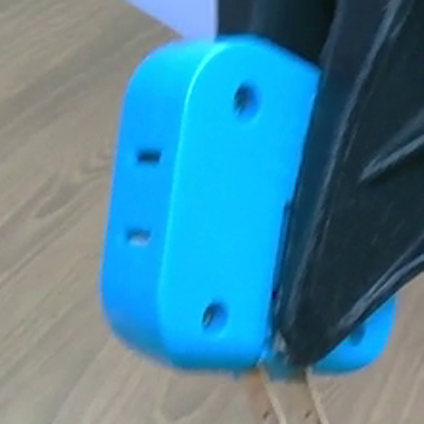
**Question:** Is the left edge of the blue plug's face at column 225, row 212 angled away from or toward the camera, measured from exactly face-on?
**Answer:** Toward

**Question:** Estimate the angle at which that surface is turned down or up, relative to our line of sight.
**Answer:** 5° down

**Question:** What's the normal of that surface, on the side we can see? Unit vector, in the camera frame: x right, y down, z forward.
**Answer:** (0.64, 0.06, -0.76)

